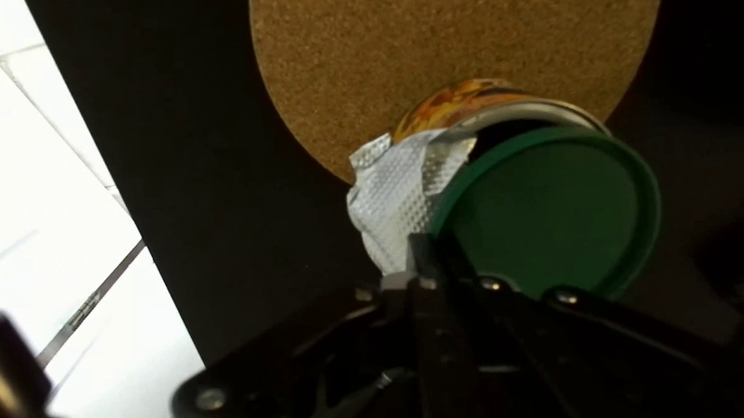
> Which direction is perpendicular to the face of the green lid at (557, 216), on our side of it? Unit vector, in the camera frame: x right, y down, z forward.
[0.10, 0.45, -0.89]
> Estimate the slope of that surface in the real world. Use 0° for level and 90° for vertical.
4°
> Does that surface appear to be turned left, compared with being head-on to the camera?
Nope
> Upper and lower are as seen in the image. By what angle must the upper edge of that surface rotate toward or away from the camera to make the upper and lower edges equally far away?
Turn it 31° away from the camera
